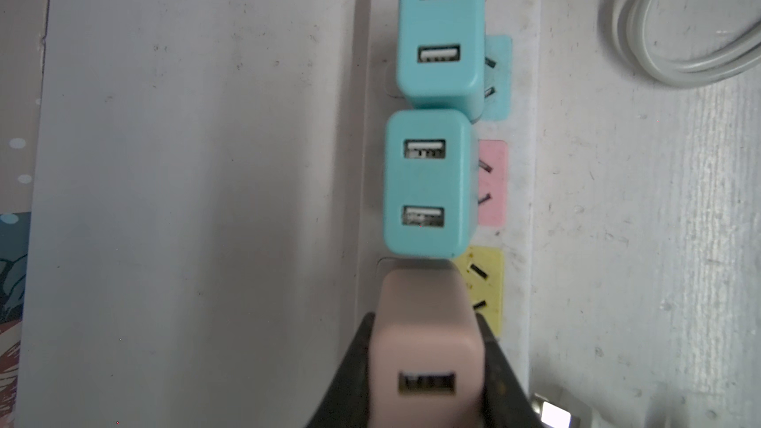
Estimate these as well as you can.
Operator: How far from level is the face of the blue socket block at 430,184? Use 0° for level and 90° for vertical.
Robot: 2 degrees
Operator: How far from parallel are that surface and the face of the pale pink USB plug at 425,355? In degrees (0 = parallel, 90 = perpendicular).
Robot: 11 degrees
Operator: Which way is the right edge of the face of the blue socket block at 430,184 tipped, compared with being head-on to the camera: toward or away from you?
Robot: Toward
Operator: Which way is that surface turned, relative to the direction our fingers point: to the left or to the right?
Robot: Left
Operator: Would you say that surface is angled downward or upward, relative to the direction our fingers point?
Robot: Up
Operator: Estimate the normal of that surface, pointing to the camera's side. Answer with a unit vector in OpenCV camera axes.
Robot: (-0.34, 0.12, -0.93)
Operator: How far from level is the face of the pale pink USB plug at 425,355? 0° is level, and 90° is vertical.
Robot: 12 degrees
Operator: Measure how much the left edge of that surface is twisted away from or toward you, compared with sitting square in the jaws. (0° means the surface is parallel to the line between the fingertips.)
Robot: Away by 2 degrees
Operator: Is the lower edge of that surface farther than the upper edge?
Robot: Yep
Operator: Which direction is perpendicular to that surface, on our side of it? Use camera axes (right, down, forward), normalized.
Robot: (-0.16, 0.20, -0.97)
